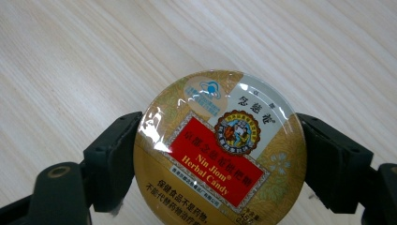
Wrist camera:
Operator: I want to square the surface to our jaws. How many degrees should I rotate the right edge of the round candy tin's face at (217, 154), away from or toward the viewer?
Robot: turn it away from the viewer by 1 degree
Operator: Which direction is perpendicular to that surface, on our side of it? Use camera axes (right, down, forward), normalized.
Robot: [-0.01, 0.00, -1.00]
